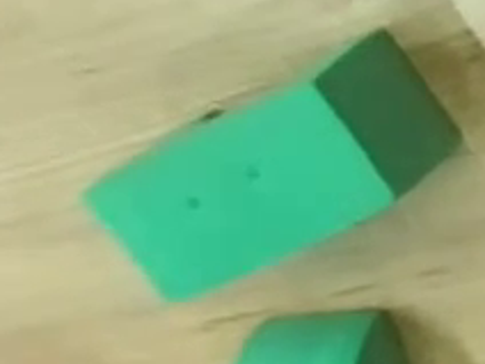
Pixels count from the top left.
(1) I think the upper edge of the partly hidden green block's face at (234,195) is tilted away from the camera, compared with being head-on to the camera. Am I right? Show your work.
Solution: Normal (right, down, forward): (-0.46, 0.44, -0.77)
Result: no
